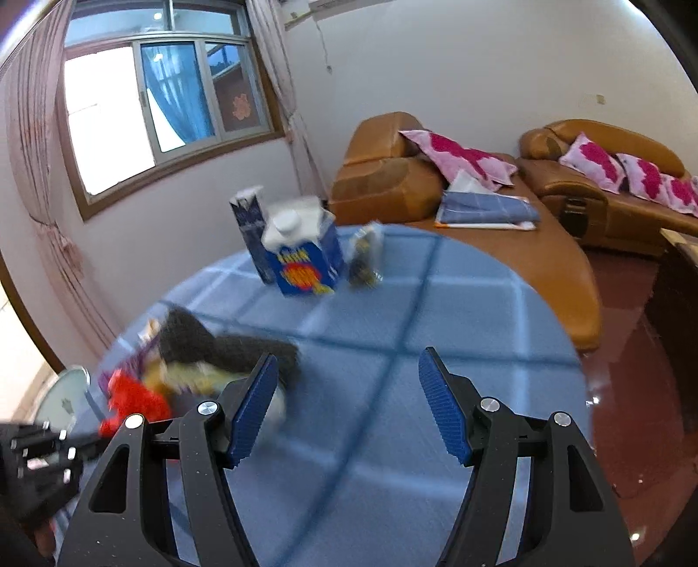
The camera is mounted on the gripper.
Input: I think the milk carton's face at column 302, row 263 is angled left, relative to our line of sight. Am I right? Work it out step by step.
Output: Normal (right, down, forward): x=-0.17, y=0.54, z=-0.82
Result: Yes.
